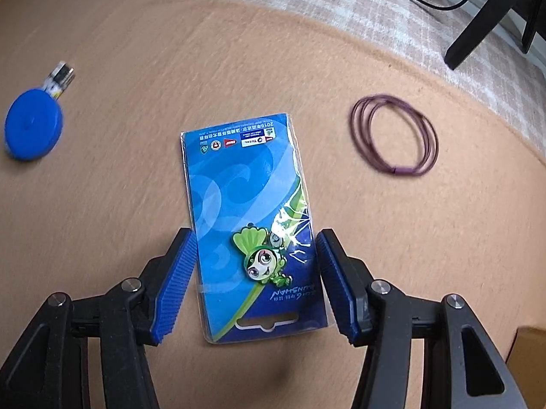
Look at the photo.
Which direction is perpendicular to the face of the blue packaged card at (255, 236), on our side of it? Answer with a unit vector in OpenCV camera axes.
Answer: x=-0.02, y=-0.15, z=-0.99
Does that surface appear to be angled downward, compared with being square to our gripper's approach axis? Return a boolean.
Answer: false
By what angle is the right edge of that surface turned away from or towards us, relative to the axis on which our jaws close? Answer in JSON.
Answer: {"direction": "towards", "degrees": 5}
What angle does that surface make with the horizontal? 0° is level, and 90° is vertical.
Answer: 4°
